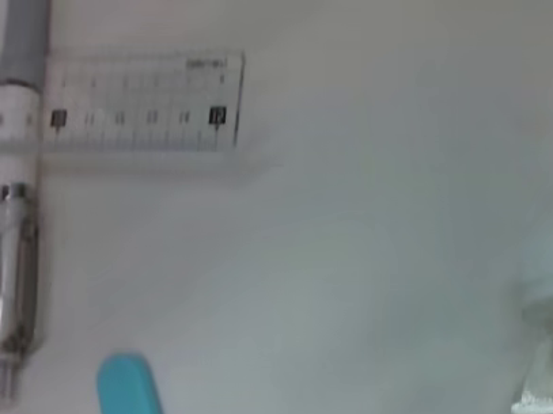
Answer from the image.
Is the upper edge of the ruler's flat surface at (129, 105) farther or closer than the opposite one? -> farther
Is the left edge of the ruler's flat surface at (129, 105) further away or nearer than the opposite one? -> further away
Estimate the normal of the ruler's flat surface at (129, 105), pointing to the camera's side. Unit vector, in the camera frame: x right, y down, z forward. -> [-0.43, -0.28, -0.86]
